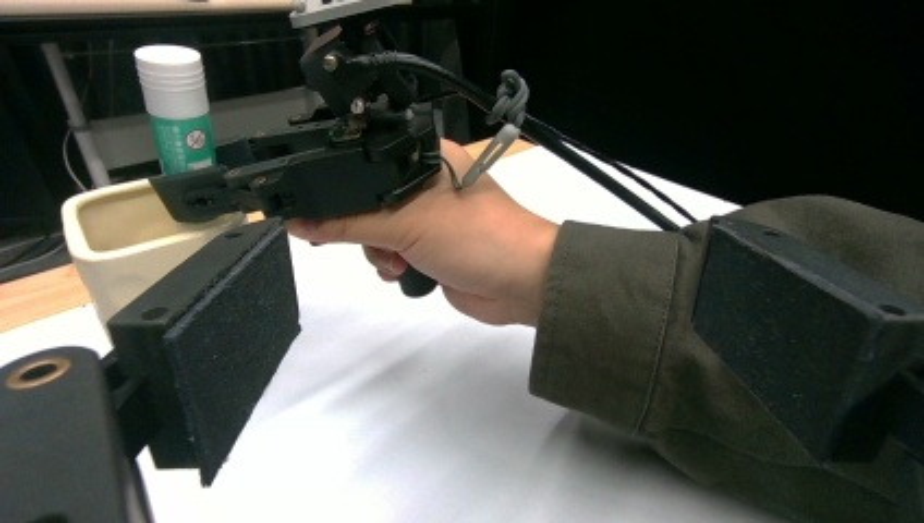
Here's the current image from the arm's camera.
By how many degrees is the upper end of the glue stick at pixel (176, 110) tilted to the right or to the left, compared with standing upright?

5 deg to the right.

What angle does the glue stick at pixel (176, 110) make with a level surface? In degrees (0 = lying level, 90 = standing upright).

84 deg.

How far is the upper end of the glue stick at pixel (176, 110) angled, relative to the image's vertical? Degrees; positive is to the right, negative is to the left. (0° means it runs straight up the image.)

-11

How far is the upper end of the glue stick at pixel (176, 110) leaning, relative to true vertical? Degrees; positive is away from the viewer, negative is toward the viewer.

3

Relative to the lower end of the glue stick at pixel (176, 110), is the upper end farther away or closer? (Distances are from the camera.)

Closer.

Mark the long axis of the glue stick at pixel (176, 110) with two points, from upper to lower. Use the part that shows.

(164, 44) and (188, 172)

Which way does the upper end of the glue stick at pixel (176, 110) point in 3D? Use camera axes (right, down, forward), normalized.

[0.09, -0.87, -0.48]

